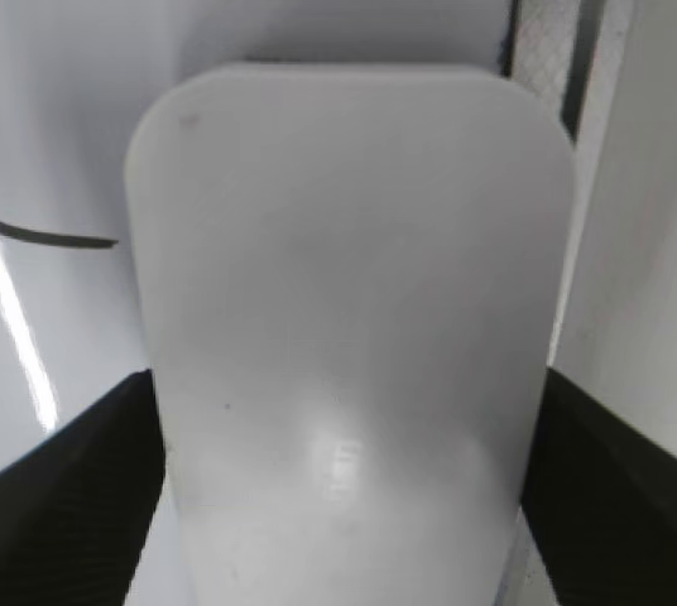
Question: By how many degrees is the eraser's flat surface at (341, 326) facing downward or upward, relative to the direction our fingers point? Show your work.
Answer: Normal (right, down, forward): [-0.01, 0.47, -0.88]
Fingers: [-0.02, -0.45, 0.89]
Result: downward by 1°

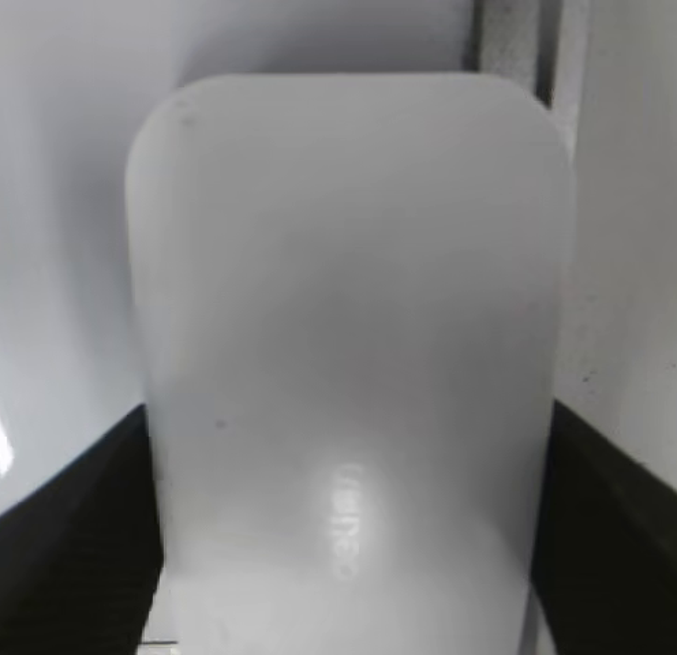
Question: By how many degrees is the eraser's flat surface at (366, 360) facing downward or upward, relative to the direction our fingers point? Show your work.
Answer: Normal (right, down, forward): [0.01, 0.33, -0.95]
Fingers: [-0.01, -0.45, 0.89]
Result: upward by 8°

